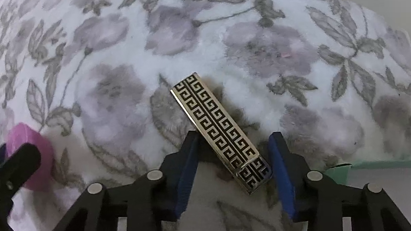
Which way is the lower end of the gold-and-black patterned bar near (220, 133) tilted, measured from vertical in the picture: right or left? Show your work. Ends: lower (262, 184); upper (181, 80)
Result: right
